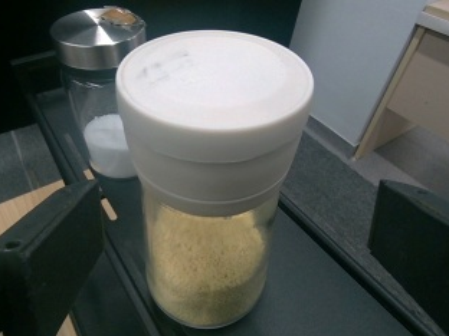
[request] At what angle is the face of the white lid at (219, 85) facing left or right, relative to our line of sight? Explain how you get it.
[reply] Normal (right, down, forward): x=0.05, y=-0.70, z=-0.72
Result: 4° right
